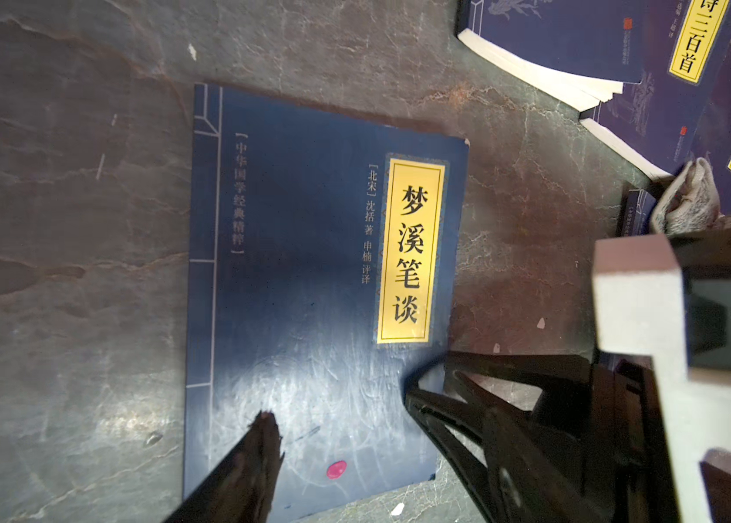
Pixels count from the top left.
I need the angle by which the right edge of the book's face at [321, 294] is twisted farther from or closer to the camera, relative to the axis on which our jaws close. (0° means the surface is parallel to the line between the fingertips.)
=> Farther from the camera by 23°.
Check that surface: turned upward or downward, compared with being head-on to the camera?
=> Downward.
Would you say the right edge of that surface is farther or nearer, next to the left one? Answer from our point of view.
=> Farther.
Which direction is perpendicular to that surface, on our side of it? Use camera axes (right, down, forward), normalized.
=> x=0.33, y=0.09, z=-0.94
